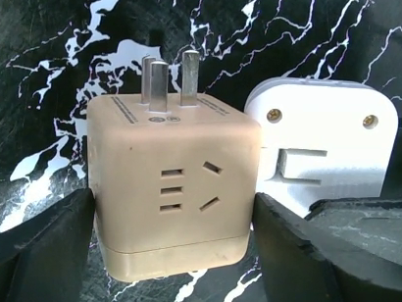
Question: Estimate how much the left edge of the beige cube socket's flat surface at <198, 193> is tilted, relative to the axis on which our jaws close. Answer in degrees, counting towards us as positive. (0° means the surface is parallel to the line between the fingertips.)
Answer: 16

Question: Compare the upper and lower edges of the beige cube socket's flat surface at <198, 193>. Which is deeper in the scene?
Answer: Lower.

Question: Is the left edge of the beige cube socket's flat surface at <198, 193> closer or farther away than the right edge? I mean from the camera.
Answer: Closer.

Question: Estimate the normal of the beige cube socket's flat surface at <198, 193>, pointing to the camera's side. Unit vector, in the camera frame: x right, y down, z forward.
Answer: [0.33, 0.30, -0.89]

